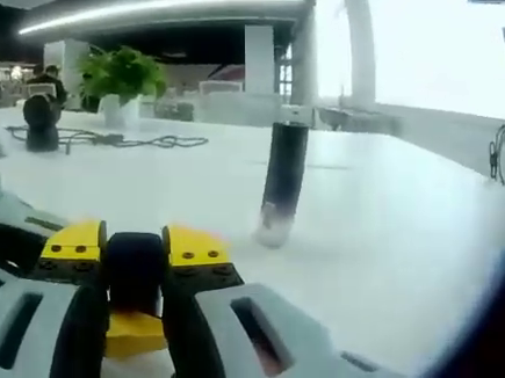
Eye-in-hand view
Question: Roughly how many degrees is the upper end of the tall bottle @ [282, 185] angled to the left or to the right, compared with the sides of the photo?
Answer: right by 10°

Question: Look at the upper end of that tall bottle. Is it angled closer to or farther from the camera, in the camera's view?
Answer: closer

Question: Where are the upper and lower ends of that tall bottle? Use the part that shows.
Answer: [290, 123] and [268, 246]

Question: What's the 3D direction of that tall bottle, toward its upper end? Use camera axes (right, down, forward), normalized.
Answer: [0.12, -0.93, -0.36]

